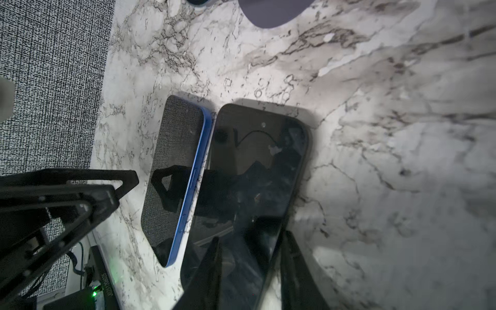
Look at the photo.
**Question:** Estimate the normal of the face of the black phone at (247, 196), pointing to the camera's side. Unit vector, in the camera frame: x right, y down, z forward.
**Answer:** (-0.58, -0.04, -0.81)

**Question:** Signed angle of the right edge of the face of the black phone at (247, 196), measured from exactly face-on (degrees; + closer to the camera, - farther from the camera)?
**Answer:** 36

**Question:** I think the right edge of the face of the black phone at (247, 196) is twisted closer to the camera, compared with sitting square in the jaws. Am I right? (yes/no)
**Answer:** Yes.

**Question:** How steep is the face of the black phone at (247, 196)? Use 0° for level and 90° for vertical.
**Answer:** 1°.

